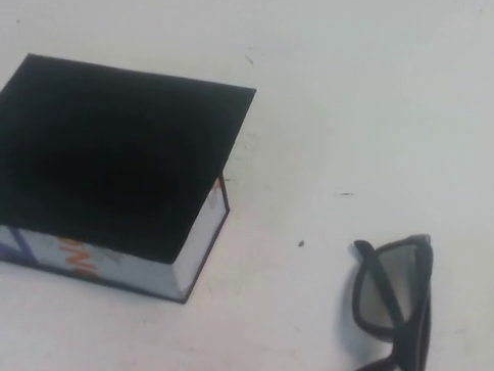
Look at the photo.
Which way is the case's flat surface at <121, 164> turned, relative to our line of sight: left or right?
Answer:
Left.
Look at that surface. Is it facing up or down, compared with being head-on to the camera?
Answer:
Up.
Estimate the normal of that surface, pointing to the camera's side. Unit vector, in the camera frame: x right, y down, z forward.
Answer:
x=-0.12, y=-0.60, z=-0.79
